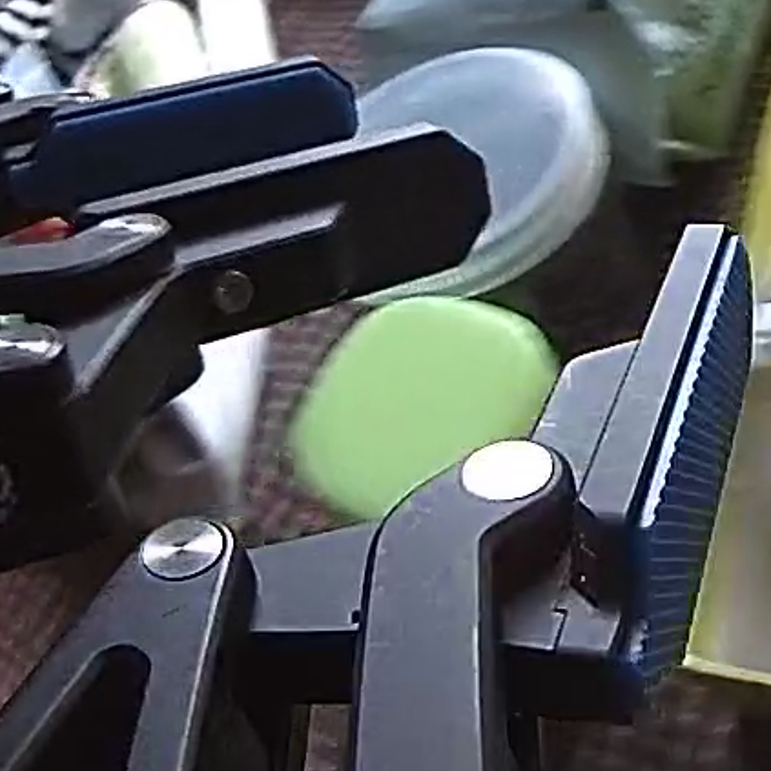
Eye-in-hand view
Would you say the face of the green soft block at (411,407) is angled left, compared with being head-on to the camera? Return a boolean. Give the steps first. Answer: Normal (right, down, forward): x=-0.49, y=-0.52, z=-0.70
Result: True
